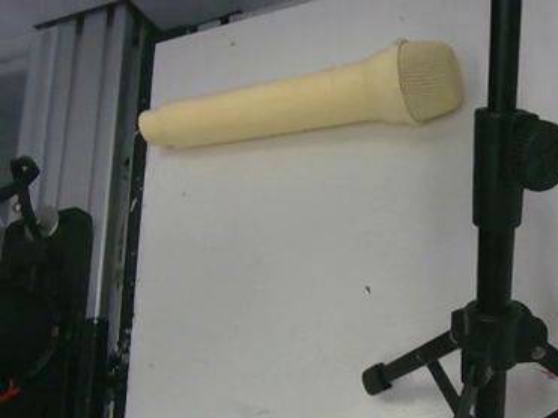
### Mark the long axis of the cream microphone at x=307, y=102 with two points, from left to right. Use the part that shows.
x=141, y=133 and x=460, y=74

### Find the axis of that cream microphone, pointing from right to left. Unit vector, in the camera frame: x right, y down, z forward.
[-0.81, 0.14, 0.57]

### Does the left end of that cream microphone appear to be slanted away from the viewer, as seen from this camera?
Yes

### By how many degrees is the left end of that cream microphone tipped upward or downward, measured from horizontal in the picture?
Downward by 11 degrees

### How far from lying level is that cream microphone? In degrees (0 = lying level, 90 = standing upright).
4 degrees

